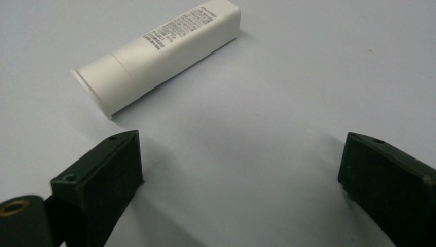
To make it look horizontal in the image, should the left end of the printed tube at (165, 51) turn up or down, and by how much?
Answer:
Turn it up by 29°
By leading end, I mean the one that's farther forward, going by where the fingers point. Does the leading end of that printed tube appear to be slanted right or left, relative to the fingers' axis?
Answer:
Right
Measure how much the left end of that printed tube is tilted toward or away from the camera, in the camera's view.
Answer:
Toward the camera by 23°
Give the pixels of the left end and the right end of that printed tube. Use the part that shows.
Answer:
(88, 94) and (239, 10)
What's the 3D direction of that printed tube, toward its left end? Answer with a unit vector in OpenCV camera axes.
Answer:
x=-0.74, y=0.57, z=-0.36
